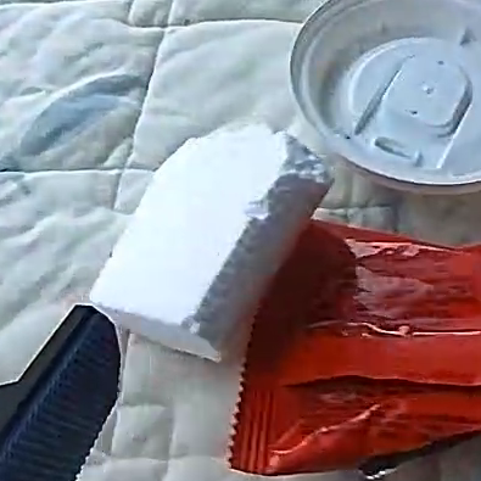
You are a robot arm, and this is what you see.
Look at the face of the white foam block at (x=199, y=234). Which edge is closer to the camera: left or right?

right

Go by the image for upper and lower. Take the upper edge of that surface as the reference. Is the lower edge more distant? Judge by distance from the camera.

no

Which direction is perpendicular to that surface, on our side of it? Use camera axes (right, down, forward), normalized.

[-0.64, -0.53, -0.55]

